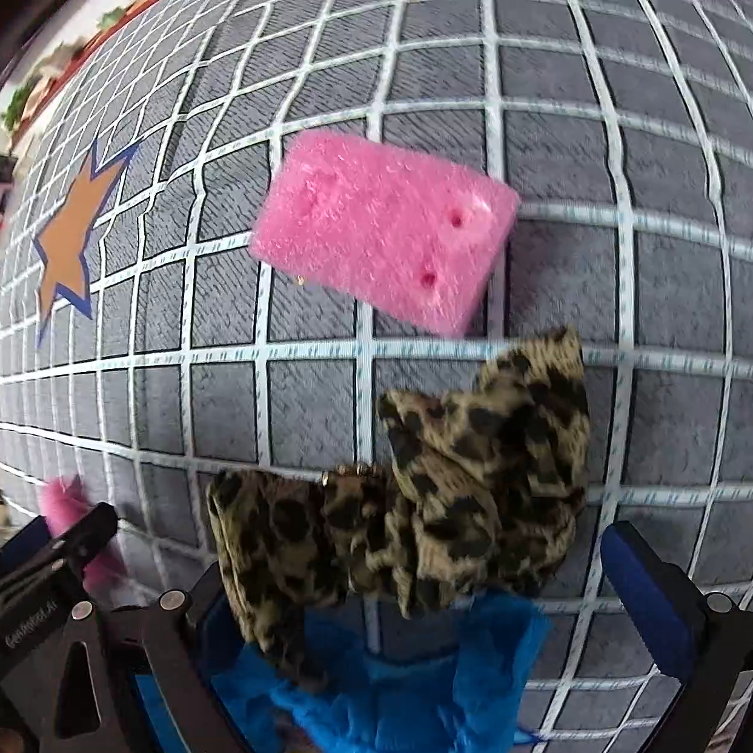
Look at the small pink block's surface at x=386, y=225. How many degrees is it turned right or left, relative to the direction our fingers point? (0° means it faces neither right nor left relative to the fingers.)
11 deg left
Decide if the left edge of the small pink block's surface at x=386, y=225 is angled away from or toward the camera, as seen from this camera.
away
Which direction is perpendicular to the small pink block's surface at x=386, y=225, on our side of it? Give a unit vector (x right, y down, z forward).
[-0.36, 0.13, -0.93]
